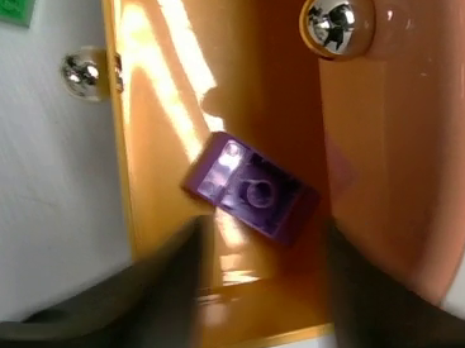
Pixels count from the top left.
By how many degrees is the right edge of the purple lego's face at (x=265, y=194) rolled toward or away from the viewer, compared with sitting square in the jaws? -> 13 deg away from the viewer
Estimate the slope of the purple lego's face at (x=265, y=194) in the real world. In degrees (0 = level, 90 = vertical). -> 2 deg
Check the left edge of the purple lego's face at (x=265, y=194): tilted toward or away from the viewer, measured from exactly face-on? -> Toward the viewer
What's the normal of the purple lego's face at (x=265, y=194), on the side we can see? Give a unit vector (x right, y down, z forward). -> [0.13, 0.01, -0.99]
